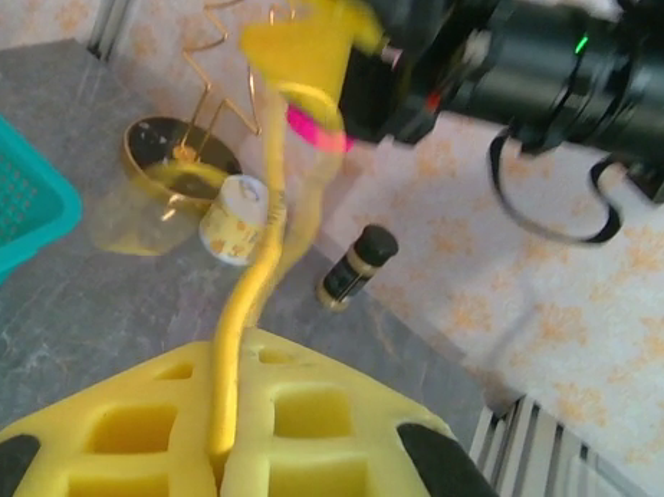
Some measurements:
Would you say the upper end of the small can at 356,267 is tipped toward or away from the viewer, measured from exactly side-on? toward the viewer
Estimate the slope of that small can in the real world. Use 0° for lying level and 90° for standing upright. 88°
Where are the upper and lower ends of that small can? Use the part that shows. 389,232 and 323,303
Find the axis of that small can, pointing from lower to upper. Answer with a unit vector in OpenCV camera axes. x=0.53, y=-0.61, z=-0.59
